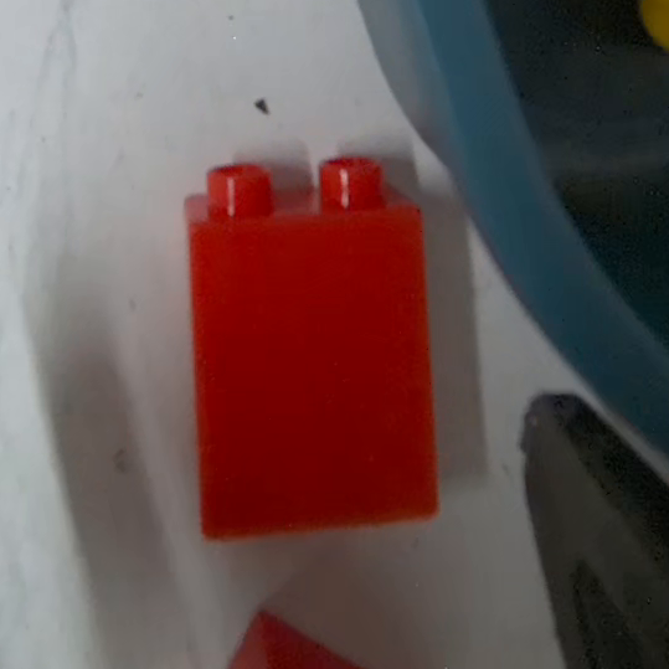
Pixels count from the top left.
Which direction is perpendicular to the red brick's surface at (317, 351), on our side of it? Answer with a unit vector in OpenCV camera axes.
(0.21, 0.38, -0.90)
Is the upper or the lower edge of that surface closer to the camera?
upper
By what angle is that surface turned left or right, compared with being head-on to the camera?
12° right
